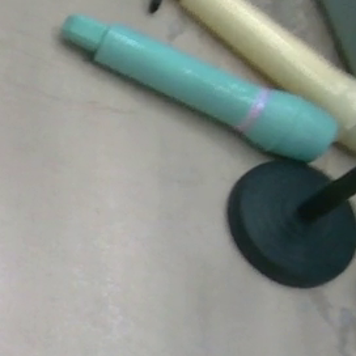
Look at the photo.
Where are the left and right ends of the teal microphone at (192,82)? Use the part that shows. (64,22) and (328,147)
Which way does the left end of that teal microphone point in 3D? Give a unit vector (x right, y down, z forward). [-0.88, -0.47, -0.13]
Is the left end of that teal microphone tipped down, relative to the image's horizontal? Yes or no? no
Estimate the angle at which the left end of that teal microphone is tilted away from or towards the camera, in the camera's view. 4 degrees towards
